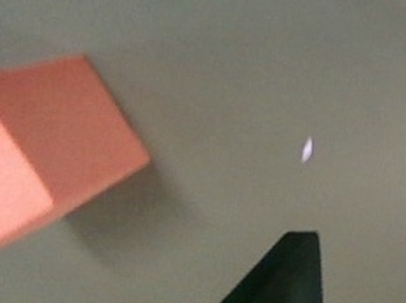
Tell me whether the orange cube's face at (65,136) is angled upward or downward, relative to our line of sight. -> upward
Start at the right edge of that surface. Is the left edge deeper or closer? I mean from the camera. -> closer
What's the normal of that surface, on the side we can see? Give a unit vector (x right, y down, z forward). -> [0.67, -0.45, -0.60]
